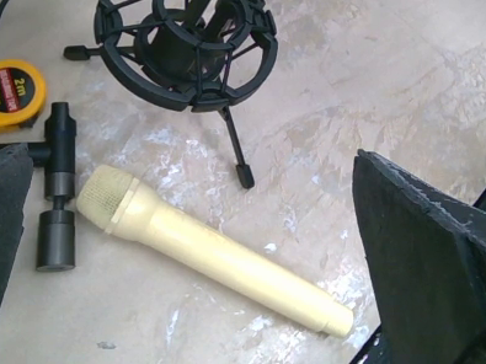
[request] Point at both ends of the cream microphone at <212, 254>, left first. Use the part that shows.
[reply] <84, 185> and <350, 328>
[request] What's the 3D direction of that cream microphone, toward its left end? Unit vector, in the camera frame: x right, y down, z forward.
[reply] (-0.84, -0.47, -0.28)
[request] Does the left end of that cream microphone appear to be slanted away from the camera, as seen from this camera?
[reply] Nope.
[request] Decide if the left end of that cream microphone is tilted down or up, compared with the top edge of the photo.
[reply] Up.
